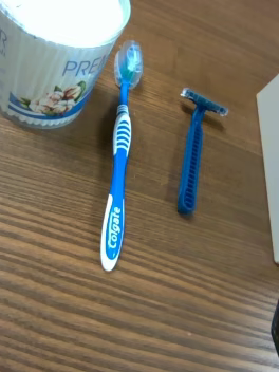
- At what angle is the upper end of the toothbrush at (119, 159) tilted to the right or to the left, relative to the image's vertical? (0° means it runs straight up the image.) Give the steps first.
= Ends: upper (130, 41); lower (109, 271)
Result: 5° right
